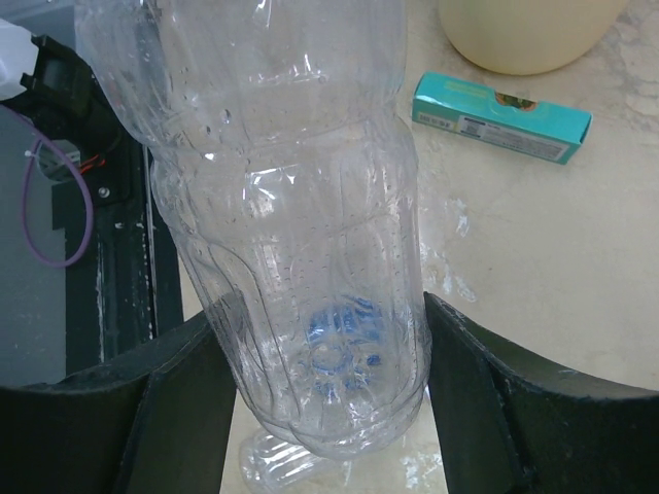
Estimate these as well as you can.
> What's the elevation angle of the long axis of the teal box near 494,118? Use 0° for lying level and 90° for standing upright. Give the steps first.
Ends: right 582,144; left 414,94
Axis, left to right (right, down, forward): (0.90, 0.36, -0.25)
Up: (-0.15, -0.25, -0.96)
Result: 1 degree
